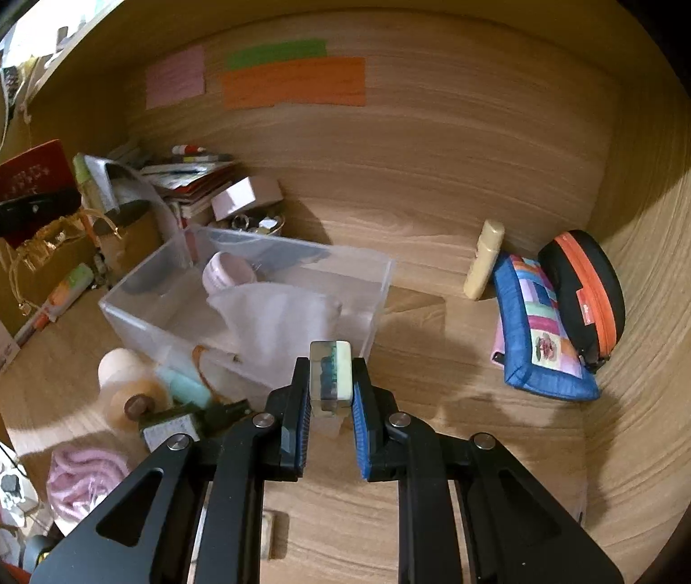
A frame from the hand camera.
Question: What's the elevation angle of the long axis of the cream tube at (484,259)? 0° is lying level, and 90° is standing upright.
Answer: 89 degrees

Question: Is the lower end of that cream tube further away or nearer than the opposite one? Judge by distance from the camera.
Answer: further away

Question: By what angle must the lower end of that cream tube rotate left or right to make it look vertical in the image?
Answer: turn it 18 degrees right

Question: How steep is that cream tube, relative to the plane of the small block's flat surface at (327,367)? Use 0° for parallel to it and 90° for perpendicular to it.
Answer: 76 degrees

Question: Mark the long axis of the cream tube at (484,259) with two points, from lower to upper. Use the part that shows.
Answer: (470,298) and (496,220)

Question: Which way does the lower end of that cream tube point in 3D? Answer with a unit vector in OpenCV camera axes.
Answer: (-0.02, 0.77, 0.64)

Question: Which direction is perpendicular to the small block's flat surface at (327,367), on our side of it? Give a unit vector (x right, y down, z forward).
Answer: (-0.08, -0.61, -0.79)

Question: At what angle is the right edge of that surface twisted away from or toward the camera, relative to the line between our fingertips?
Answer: 8 degrees toward the camera

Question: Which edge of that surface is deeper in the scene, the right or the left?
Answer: the left edge

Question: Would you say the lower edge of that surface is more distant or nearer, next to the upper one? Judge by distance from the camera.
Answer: nearer

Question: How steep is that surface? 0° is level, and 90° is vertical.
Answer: 14 degrees

